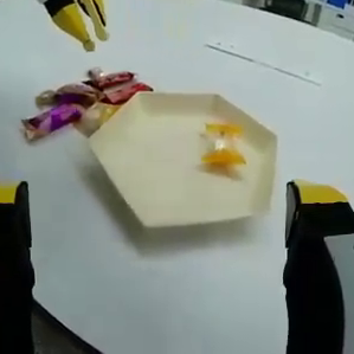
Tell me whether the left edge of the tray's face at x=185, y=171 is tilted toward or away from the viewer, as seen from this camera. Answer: toward the viewer
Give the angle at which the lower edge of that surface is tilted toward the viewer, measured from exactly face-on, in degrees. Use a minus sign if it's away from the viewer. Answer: 39
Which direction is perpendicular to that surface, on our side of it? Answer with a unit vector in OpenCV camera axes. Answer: [0.11, -0.61, -0.78]
